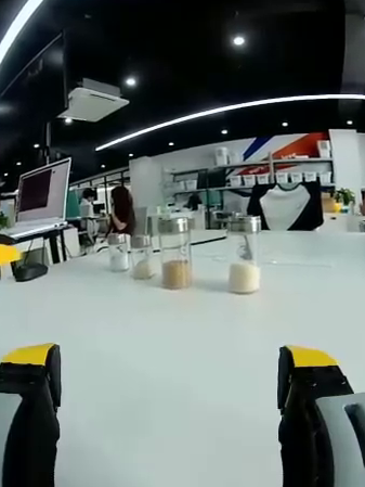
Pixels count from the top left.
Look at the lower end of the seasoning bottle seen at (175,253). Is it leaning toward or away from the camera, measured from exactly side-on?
away

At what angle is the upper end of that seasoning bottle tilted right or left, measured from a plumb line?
2° right

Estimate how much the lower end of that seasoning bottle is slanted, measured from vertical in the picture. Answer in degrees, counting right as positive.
2

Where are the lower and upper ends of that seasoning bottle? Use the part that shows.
(176,288) and (174,217)

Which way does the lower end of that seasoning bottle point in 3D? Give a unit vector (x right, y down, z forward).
[0.03, 0.99, 0.15]

